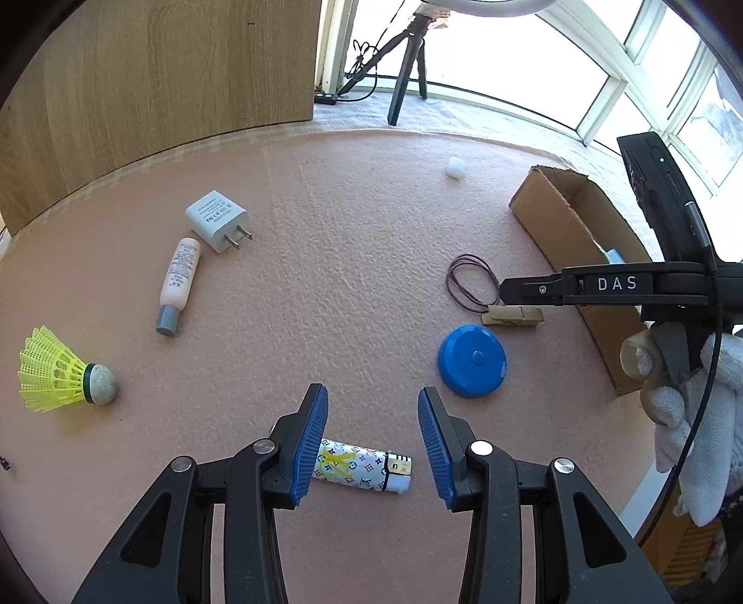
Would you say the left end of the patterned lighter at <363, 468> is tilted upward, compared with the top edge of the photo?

Yes

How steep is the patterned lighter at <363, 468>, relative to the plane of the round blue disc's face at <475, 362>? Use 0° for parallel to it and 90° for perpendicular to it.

1°

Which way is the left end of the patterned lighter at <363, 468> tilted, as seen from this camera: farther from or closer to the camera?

Closer

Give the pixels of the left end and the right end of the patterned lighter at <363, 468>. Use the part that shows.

<316, 459> and <411, 474>

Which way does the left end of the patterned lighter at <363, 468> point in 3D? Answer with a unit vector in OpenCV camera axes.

(-0.97, -0.24, -0.07)

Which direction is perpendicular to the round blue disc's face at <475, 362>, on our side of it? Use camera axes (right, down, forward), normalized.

(0.15, -0.45, -0.88)

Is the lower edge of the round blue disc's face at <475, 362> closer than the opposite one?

Yes

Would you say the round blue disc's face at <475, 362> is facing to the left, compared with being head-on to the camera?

No

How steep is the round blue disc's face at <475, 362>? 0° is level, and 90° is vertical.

3°

